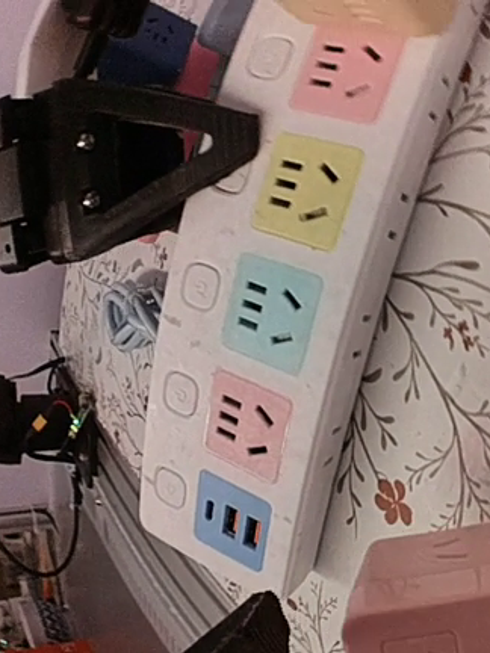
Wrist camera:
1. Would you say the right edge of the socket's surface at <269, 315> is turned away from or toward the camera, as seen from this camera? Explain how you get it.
Normal (right, down, forward): (-0.56, 0.10, -0.82)
Result: Toward the camera.
